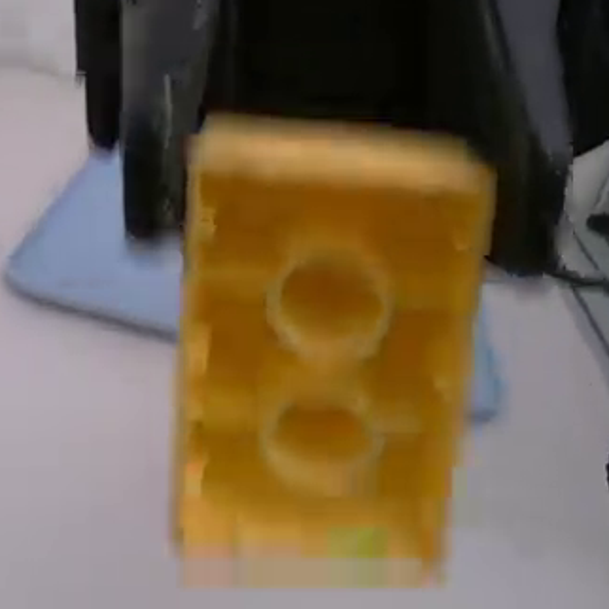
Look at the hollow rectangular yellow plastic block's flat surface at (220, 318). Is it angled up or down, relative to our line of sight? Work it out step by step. Normal (right, down, forward): [0.05, 0.42, -0.91]
Result: down
